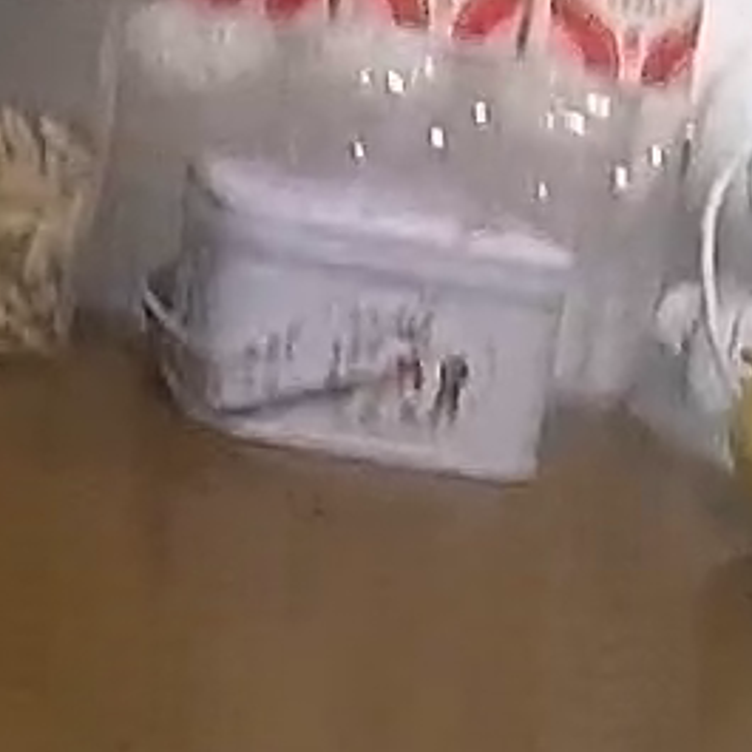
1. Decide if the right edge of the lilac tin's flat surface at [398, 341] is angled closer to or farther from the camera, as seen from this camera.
Farther
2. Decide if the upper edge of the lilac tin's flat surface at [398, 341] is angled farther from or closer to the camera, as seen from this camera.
Closer
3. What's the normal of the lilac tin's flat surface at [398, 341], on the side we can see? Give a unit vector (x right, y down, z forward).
x=0.29, y=0.21, z=-0.93
